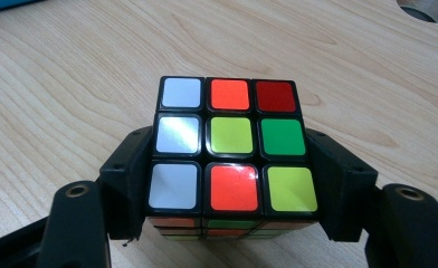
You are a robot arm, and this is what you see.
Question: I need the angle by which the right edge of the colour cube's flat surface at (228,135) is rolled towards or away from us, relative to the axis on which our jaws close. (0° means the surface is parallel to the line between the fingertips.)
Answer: away by 4 degrees

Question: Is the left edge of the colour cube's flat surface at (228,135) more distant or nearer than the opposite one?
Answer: nearer

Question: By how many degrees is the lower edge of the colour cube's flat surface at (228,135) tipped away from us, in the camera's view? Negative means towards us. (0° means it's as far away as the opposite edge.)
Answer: -26

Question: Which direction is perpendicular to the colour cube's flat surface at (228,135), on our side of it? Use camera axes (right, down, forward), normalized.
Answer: x=0.15, y=-0.44, z=-0.89

